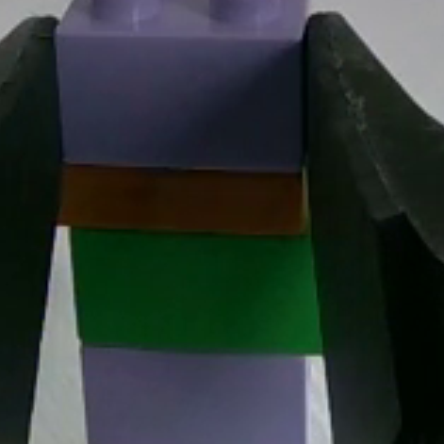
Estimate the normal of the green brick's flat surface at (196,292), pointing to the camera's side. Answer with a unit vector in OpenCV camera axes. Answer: x=-0.10, y=0.60, z=-0.80
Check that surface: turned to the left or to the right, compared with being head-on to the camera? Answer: Left
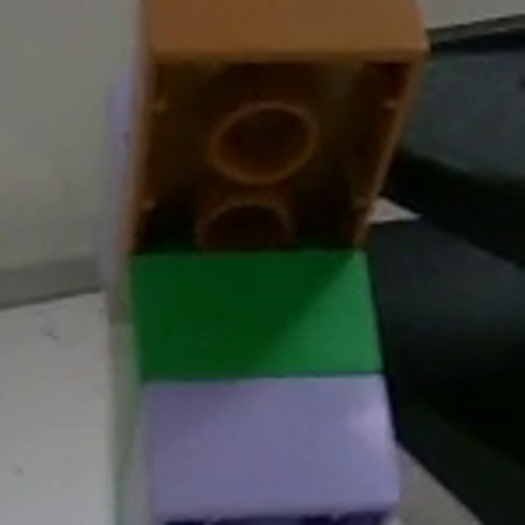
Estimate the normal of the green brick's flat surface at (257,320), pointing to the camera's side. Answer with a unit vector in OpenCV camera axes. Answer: x=0.09, y=-0.59, z=-0.80
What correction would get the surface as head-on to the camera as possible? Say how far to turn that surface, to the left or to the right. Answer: Turn it left by 6 degrees
